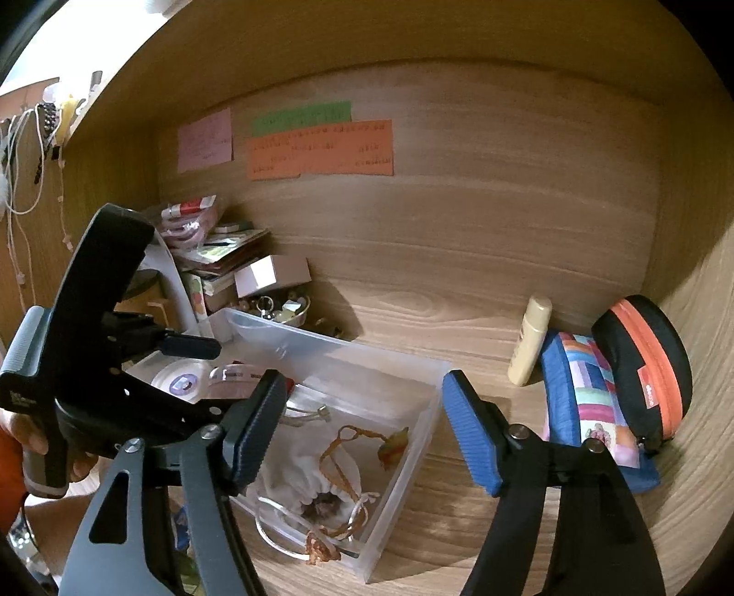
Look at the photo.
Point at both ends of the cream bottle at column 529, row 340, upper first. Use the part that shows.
column 542, row 296 and column 514, row 384
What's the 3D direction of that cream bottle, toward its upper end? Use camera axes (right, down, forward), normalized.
[-0.01, -0.90, -0.43]
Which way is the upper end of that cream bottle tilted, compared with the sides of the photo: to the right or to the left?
to the right
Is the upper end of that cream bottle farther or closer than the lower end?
closer
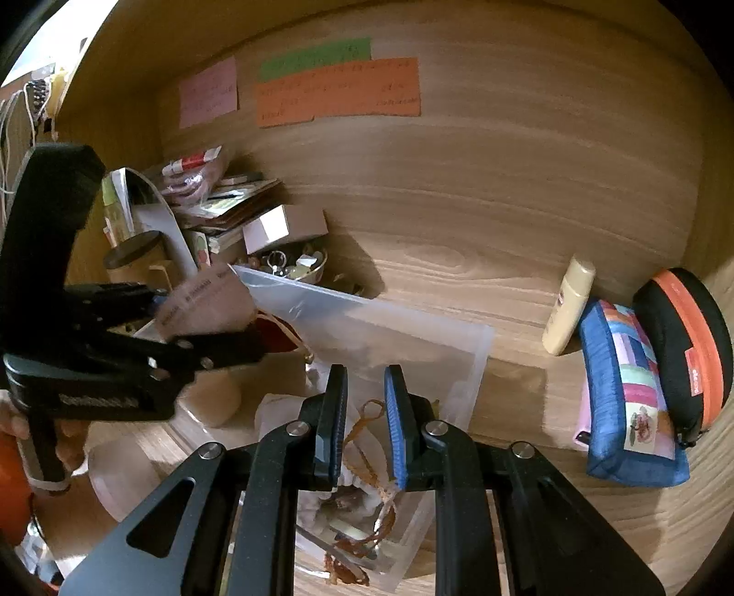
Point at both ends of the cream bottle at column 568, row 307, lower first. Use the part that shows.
column 549, row 354 and column 584, row 258
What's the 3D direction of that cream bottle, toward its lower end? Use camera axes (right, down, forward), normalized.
[0.05, 0.83, 0.55]
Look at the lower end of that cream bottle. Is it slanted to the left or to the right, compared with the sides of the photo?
to the left
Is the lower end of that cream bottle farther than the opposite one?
yes
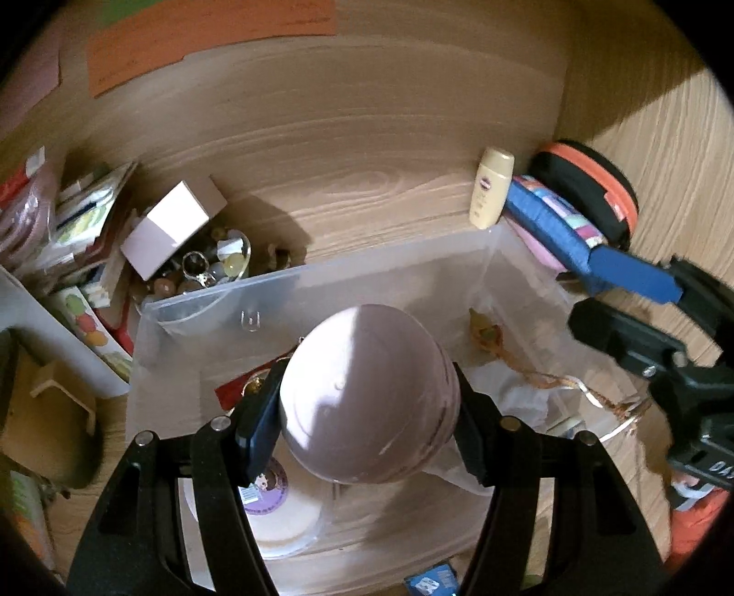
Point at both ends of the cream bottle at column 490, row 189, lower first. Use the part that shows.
column 480, row 229 and column 499, row 149
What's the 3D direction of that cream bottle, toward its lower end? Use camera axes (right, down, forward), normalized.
[0.01, 0.67, 0.74]
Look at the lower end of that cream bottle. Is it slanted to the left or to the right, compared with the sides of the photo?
to the left
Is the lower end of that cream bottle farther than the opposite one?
yes
